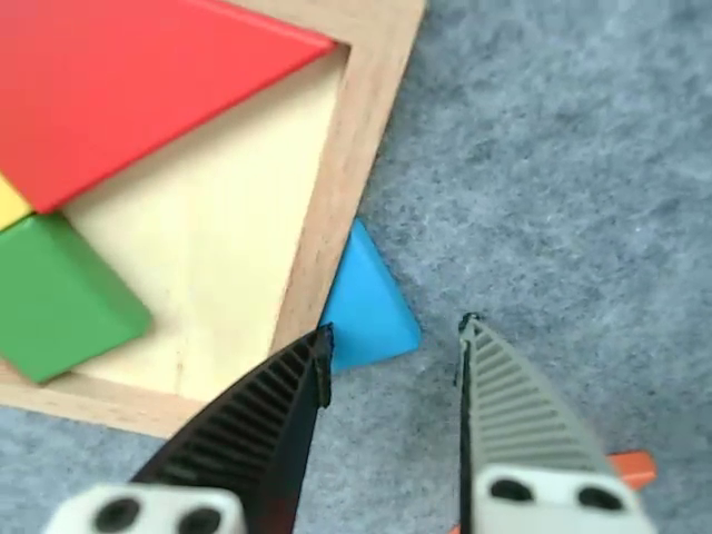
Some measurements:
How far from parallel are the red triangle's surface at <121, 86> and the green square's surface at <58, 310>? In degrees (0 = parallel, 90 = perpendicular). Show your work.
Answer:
Normal (right, down, forward): [-0.04, 0.50, -0.87]
Other normal: [-0.02, 0.51, -0.86]
Result: 1°
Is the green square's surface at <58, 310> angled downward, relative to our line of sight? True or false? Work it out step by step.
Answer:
Normal (right, down, forward): [-0.02, 0.51, -0.86]
Result: true
